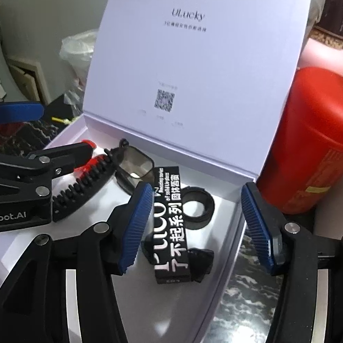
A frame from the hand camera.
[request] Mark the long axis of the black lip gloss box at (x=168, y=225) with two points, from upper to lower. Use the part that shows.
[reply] (x=166, y=166) and (x=173, y=283)
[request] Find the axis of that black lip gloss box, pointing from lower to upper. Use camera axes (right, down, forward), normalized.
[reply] [-0.04, -0.70, 0.71]
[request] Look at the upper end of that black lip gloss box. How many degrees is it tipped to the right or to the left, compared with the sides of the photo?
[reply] 3 degrees to the left
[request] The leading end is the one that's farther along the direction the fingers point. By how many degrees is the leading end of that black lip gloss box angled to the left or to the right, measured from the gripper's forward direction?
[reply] 8 degrees to the left
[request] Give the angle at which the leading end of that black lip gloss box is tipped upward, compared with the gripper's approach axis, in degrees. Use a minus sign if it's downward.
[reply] 19
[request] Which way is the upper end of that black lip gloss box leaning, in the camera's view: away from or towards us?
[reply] away from us
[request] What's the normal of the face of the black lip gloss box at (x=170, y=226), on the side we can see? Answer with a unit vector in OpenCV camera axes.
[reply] [-0.07, -0.71, -0.70]
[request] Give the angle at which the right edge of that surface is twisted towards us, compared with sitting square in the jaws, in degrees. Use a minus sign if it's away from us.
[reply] 0
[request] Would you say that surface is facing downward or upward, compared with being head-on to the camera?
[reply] upward
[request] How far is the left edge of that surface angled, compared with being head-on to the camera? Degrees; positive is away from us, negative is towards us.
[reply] 5
